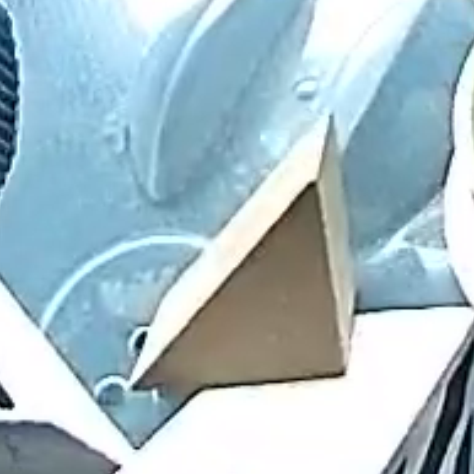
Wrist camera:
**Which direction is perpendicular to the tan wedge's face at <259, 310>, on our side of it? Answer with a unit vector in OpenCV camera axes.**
(-0.04, 0.42, -0.91)

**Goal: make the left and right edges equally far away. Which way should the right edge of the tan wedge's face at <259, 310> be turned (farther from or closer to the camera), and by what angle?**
Turn it farther from the camera by 2°.

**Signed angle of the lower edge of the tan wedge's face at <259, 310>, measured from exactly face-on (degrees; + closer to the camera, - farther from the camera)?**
-28

